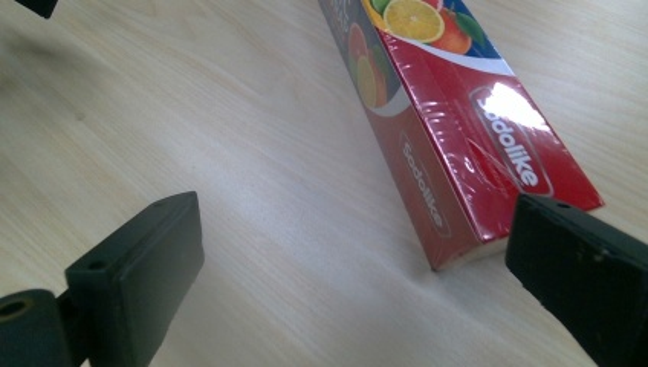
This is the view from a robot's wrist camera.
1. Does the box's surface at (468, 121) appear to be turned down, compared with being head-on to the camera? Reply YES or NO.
NO
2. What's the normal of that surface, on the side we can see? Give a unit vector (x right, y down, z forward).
(-0.02, -0.40, -0.91)
